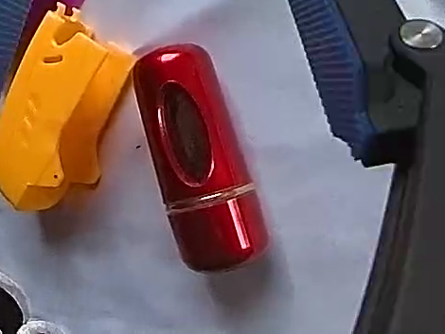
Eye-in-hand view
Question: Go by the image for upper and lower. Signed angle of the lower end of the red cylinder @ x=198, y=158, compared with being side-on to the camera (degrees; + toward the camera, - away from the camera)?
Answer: 2

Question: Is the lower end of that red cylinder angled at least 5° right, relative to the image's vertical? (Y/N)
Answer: Y

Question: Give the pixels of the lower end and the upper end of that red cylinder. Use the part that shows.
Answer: x=233, y=267 and x=164, y=46

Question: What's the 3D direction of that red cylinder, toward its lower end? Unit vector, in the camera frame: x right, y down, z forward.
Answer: (0.29, 0.96, 0.00)

